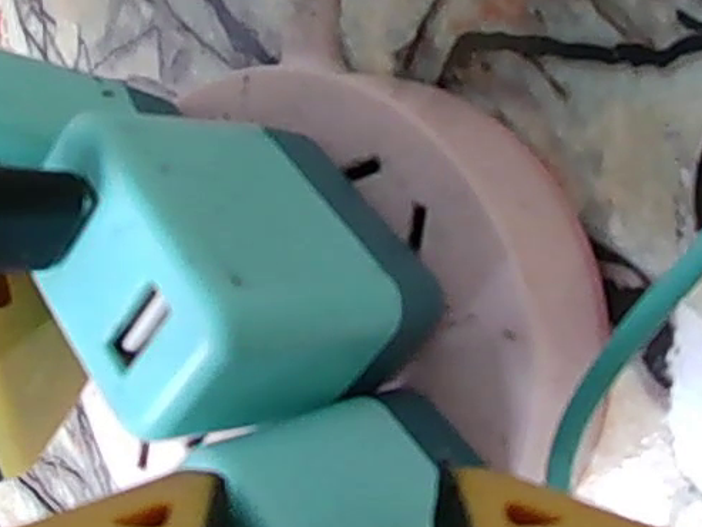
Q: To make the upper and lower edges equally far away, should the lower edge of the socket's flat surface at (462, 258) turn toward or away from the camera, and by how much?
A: turn it 2° toward the camera
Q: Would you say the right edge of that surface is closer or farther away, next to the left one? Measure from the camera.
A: closer
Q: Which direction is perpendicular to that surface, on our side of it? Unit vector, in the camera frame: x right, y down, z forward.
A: [-0.58, 0.02, -0.81]
